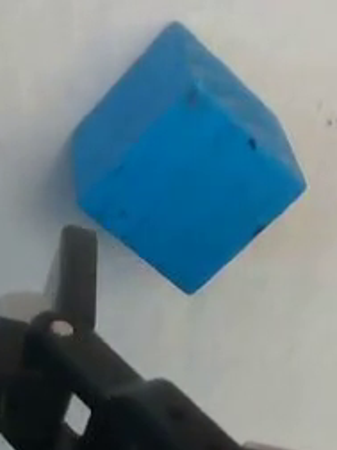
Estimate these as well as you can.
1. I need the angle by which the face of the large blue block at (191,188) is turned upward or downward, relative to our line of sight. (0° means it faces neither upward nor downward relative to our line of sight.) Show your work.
Normal (right, down, forward): x=0.04, y=0.48, z=-0.88
Result: 27° downward
